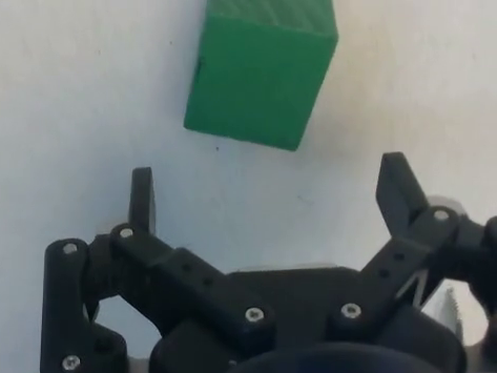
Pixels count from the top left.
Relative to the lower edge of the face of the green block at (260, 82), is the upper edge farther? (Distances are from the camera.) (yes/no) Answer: No.
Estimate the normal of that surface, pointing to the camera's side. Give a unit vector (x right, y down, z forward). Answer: x=-0.03, y=0.59, z=-0.81
